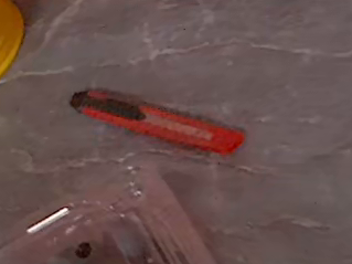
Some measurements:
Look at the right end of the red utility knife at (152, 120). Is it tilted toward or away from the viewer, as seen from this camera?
toward
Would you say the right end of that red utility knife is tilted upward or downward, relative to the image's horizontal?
down
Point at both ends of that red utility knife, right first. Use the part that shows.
(242, 146) and (71, 96)
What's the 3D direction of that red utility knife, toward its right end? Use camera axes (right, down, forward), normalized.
x=0.86, y=0.25, z=-0.45
